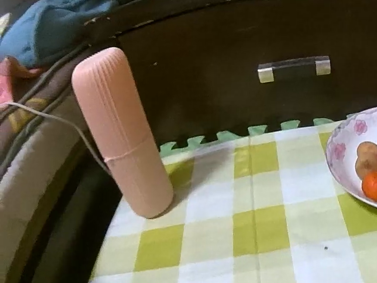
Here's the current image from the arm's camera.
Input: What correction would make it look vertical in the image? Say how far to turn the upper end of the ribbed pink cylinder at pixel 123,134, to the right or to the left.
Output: turn it 21 degrees right
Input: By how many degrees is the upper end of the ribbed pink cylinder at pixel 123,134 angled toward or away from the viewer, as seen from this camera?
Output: 26 degrees toward
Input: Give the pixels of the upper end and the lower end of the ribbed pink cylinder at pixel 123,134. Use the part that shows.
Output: 97,52 and 158,214
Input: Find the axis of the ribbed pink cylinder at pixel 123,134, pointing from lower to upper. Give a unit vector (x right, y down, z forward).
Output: [-0.27, -0.83, -0.49]
